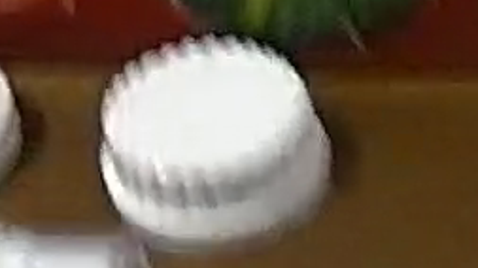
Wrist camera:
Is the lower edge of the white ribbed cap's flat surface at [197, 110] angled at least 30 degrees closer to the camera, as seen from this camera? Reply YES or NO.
YES
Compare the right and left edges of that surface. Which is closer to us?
Right
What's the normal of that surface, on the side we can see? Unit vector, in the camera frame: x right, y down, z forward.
[-0.17, -0.69, -0.70]
